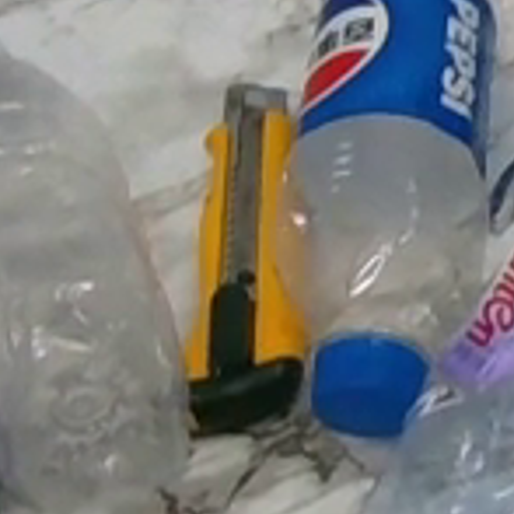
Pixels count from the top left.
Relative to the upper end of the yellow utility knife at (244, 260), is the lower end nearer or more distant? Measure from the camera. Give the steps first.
Ends: lower (242, 433); upper (247, 85)
Axis, upper to lower (right, down, forward): [-0.02, 0.73, -0.68]
Result: Nearer.
